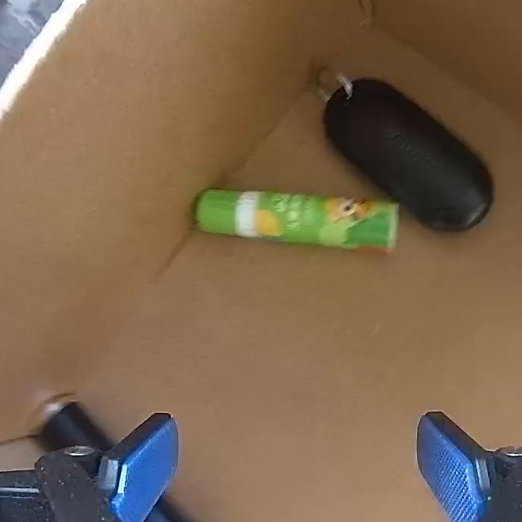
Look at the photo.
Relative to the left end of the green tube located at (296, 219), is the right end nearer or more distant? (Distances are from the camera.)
nearer
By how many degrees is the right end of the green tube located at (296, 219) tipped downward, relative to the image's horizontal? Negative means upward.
6
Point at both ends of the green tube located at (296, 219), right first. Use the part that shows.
(398, 232) and (193, 209)
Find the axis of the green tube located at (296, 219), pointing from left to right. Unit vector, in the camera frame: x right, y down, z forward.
x=0.95, y=0.12, z=-0.27
